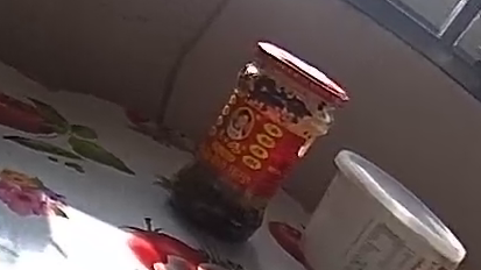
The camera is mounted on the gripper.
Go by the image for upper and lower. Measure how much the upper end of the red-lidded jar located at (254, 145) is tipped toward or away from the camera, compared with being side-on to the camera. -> 13° toward.
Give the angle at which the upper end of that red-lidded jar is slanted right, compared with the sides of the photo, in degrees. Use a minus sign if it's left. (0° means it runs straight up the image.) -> 34
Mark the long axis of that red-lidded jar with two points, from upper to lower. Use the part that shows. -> (309, 65) and (199, 228)
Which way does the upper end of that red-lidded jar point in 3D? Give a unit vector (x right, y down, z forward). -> [0.53, -0.82, -0.21]
